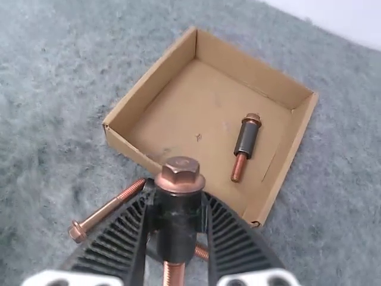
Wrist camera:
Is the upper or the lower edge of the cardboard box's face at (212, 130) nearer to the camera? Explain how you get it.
Normal (right, down, forward): (0.10, -0.41, -0.91)
Result: The lower edge.
